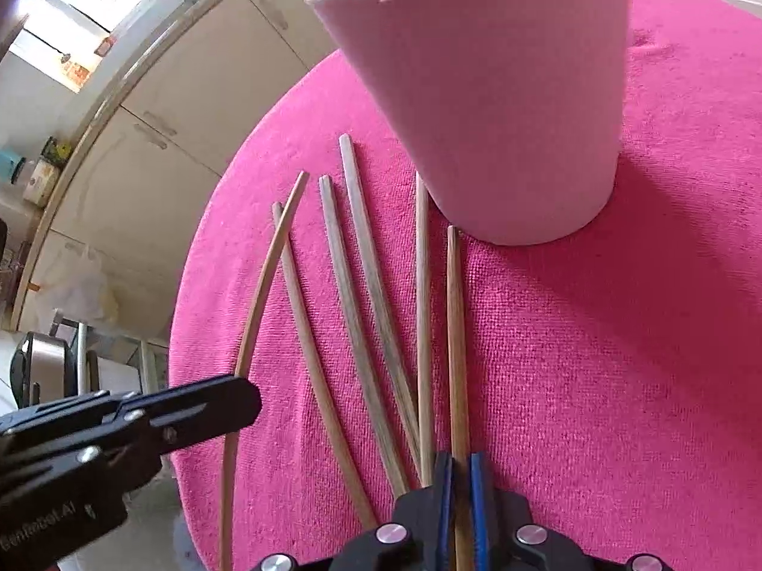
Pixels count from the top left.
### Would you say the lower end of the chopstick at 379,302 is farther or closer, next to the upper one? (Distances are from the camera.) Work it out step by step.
Ends: lower 424,469; upper 344,134
Axis, upper to lower (right, down, forward): (0.21, 0.86, -0.46)
Result: Closer.

